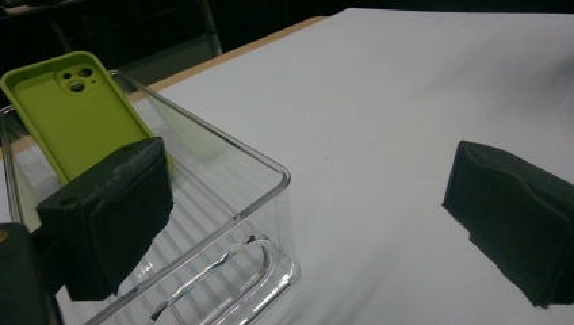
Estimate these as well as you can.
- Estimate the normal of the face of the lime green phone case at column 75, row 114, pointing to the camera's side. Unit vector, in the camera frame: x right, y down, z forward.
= [0.23, -0.46, -0.86]
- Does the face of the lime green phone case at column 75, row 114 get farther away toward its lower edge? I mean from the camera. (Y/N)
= N
